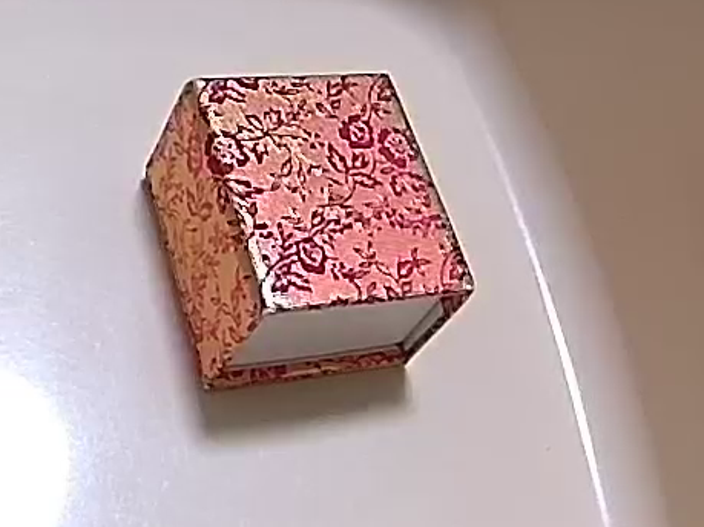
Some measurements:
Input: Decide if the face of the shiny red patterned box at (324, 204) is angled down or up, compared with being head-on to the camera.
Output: Up
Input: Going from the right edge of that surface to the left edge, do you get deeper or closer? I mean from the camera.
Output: Closer
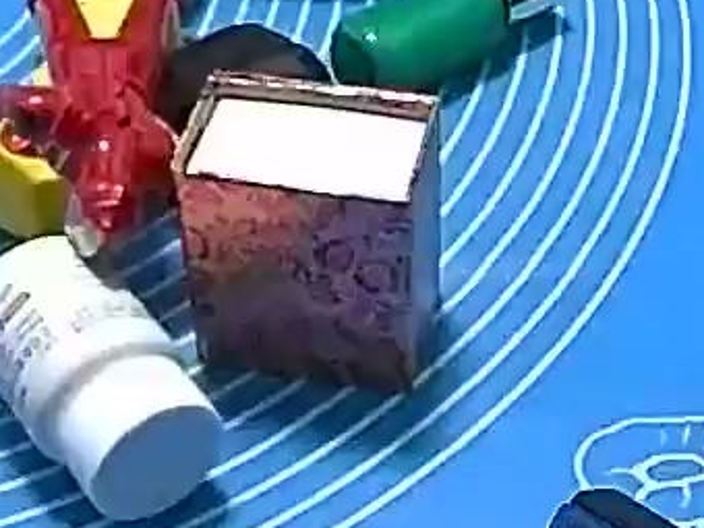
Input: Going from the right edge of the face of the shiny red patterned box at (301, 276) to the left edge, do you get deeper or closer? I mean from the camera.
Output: Deeper
